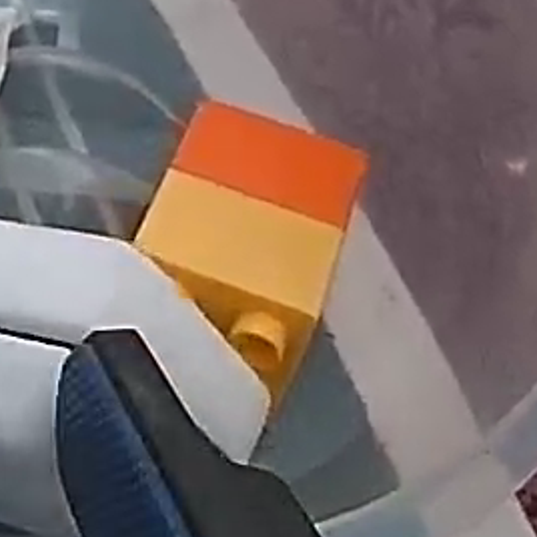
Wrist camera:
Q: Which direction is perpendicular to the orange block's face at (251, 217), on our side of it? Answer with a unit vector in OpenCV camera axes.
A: [0.21, -0.62, -0.76]
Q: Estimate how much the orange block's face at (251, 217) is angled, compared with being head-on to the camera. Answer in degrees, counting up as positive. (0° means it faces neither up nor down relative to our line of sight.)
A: 41
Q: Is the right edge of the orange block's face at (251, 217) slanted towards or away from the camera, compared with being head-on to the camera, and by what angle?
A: Away from the camera by 15 deg
